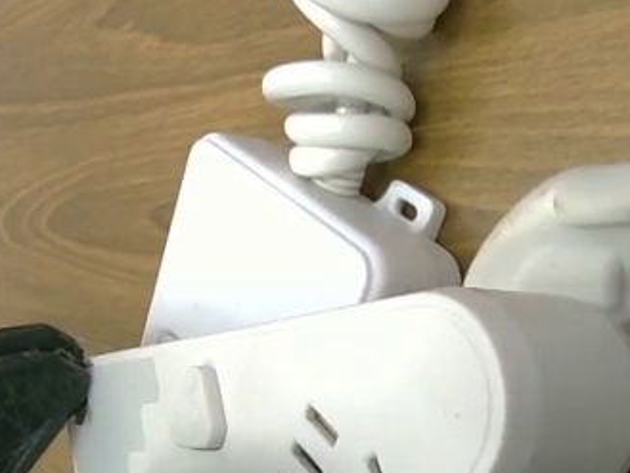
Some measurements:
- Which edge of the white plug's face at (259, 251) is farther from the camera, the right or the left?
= Left
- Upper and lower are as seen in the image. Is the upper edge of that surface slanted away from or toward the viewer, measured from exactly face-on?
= Away
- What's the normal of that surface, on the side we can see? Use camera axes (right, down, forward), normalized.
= (-0.75, -0.11, -0.65)
